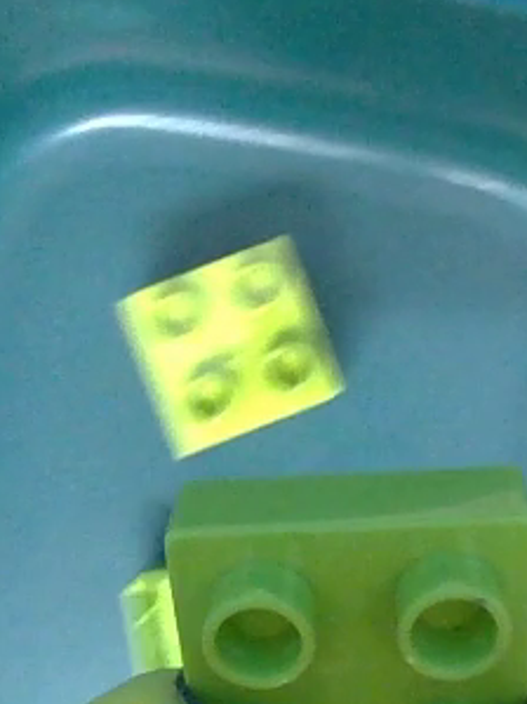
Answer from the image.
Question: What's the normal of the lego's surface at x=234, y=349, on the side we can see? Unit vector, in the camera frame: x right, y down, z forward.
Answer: (-0.04, 0.08, -1.00)

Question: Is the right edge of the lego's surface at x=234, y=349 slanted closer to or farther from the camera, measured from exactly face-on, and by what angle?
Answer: Closer by 4°

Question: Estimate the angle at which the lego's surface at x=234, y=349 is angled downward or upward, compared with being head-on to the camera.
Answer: Down by 5°

